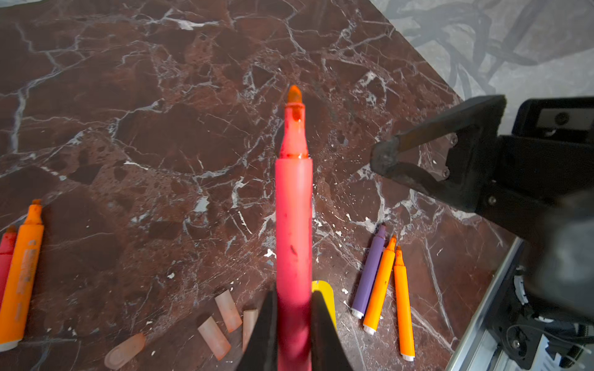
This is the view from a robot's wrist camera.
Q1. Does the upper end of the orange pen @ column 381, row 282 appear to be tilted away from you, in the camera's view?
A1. Yep.

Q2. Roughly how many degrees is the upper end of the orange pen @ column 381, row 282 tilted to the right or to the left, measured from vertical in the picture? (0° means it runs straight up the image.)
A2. Right by 15 degrees.

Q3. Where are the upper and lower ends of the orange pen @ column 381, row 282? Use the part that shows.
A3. column 393, row 236 and column 368, row 333

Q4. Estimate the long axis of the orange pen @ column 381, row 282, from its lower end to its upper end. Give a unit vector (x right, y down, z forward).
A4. (0.45, -0.79, 0.43)

